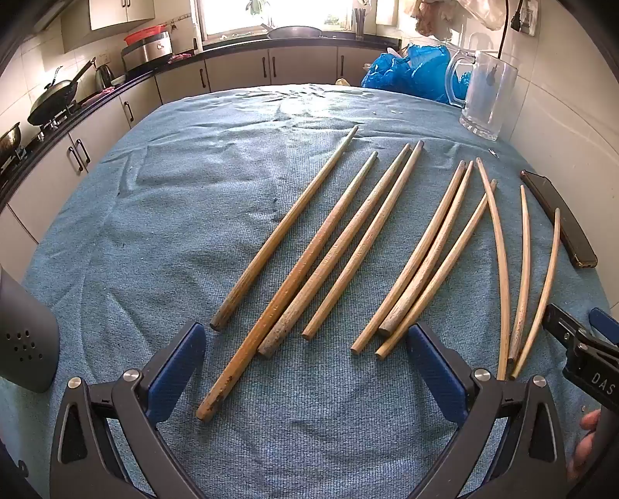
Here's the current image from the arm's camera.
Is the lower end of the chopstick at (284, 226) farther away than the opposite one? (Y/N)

N

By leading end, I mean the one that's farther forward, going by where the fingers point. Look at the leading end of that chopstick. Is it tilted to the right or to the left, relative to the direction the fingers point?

To the right.

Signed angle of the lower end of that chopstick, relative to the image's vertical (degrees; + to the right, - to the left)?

-36

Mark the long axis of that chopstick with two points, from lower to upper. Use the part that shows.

(214, 329) and (359, 126)

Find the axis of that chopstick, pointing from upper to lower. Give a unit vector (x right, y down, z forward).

x=-0.42, y=0.73, z=-0.54

